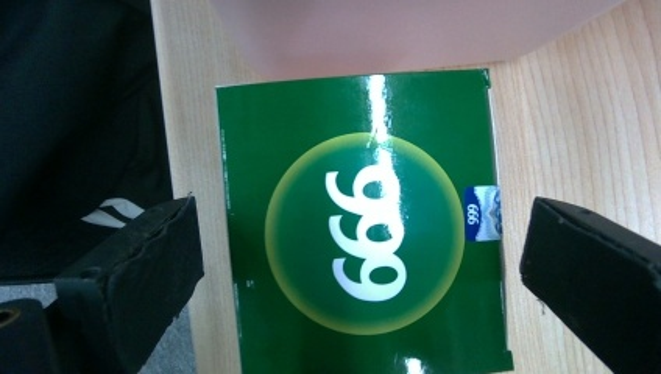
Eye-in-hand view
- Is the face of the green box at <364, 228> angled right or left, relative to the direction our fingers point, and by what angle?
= Right by 2°.
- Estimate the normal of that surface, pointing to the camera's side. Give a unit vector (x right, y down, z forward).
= (0.04, -0.01, -1.00)
